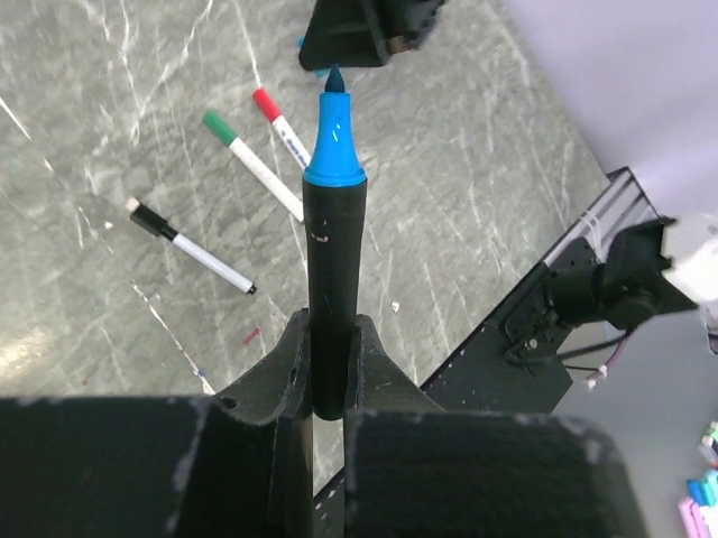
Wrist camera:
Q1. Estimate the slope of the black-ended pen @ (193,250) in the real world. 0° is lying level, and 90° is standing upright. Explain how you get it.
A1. Ends: right (255,292); left (125,203)
Axis, left to right (right, down, forward): x=0.76, y=0.58, z=0.29
Up: x=0.47, y=-0.23, z=-0.85
Result: 1 degree

